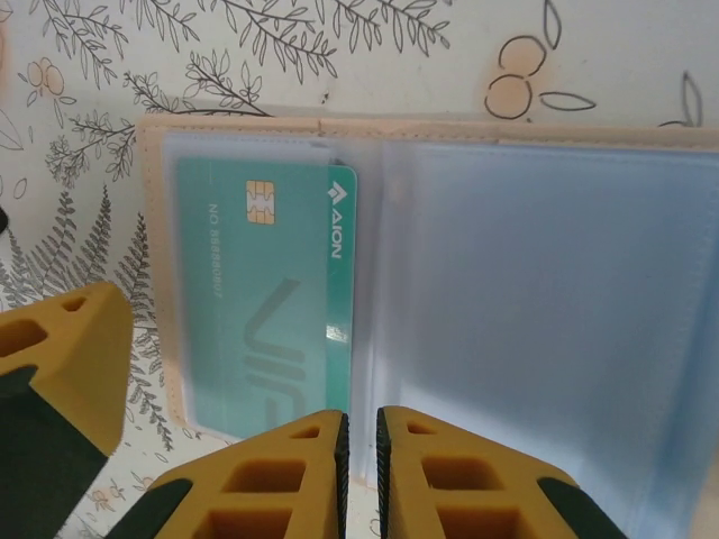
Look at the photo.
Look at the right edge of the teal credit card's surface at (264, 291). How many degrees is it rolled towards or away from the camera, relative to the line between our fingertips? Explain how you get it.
Normal (right, down, forward): [-0.45, 0.25, -0.86]
Line between the fingertips: [1.00, -0.01, -0.01]
Result: Towards by 26°.
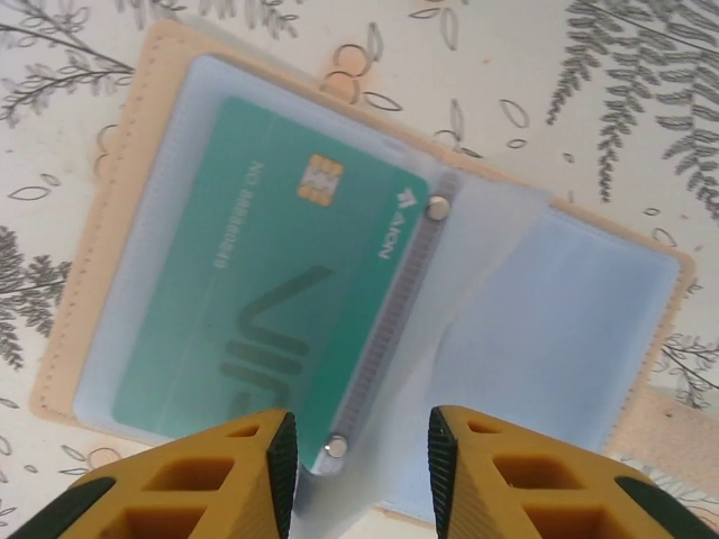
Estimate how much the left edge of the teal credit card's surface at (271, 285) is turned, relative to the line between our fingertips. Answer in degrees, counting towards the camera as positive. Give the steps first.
Normal (right, down, forward): [0.07, 0.13, -0.99]
Line between the fingertips: [1.00, -0.01, -0.01]
Result: 4
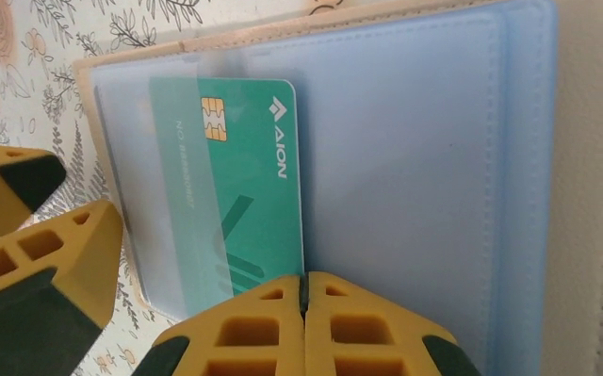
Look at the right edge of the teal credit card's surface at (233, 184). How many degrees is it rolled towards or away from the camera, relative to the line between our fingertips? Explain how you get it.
Normal (right, down, forward): [-0.62, 0.29, -0.73]
Line between the fingertips: [1.00, -0.01, -0.01]
Result: Towards by 38°.
